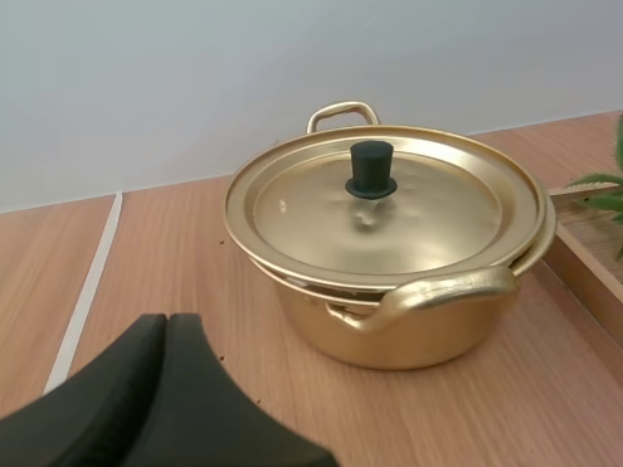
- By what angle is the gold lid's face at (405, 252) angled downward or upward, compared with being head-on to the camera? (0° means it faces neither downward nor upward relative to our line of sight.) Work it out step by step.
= Normal (right, down, forward): (-0.06, -0.82, -0.57)
Result: Up by 53 deg
